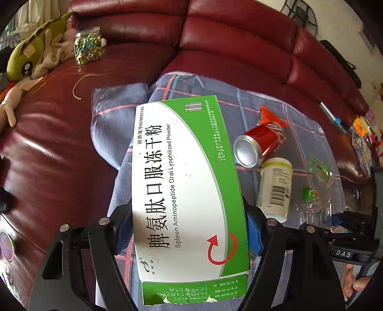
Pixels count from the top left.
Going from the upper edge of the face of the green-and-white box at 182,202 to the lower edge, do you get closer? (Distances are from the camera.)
Yes
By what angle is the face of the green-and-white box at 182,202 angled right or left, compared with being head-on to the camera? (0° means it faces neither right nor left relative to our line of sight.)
Left by 4°
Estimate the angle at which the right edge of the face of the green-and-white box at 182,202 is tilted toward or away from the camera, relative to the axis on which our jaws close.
Toward by 3°
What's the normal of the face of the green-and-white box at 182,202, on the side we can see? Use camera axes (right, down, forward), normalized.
[-0.01, -0.46, -0.89]
